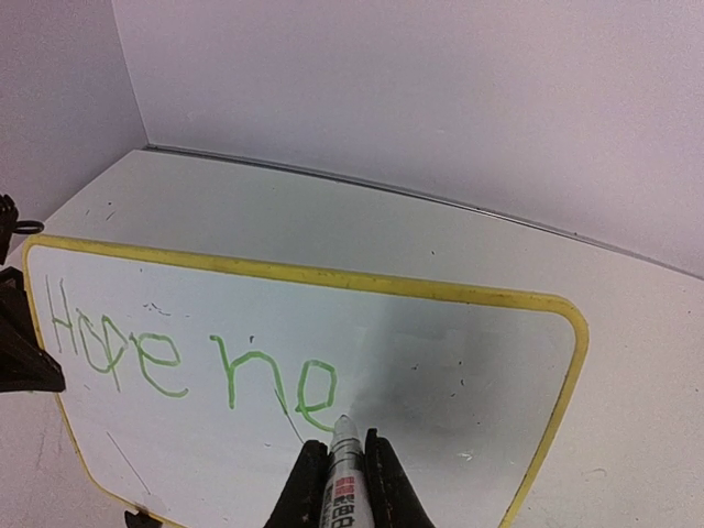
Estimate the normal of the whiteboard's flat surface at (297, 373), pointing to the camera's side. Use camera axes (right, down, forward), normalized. (-0.16, 0.28, -0.95)
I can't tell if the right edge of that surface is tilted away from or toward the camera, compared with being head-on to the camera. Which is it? toward
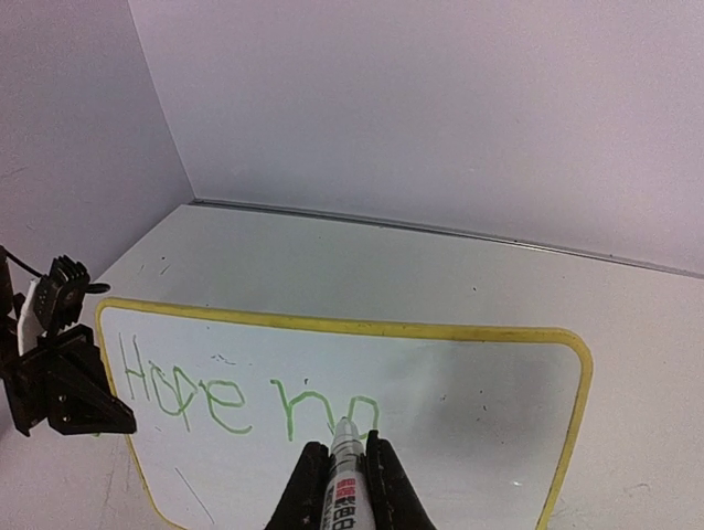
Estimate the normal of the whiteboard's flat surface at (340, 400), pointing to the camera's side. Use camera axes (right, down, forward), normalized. (-0.26, 0.20, -0.94)
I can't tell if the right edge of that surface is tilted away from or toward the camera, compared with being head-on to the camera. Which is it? toward
